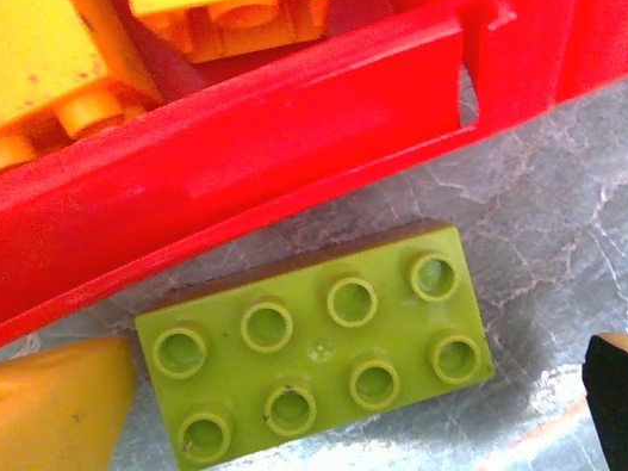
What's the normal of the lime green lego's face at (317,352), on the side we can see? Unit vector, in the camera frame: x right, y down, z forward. x=0.03, y=0.12, z=-0.99
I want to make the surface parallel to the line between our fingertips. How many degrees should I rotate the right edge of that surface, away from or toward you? Turn it 7 degrees toward me.
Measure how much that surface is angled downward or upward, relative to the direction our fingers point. 25 degrees upward.
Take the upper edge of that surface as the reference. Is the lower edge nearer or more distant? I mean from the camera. More distant.
